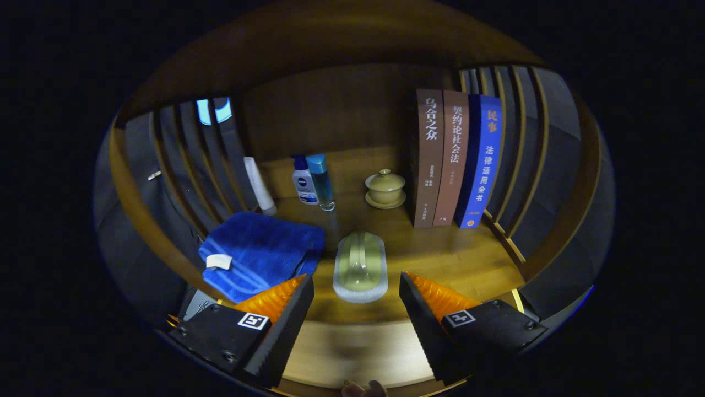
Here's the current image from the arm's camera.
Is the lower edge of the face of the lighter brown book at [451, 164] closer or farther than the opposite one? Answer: Farther
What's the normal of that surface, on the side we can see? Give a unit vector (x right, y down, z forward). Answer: (-0.13, 0.54, -0.83)
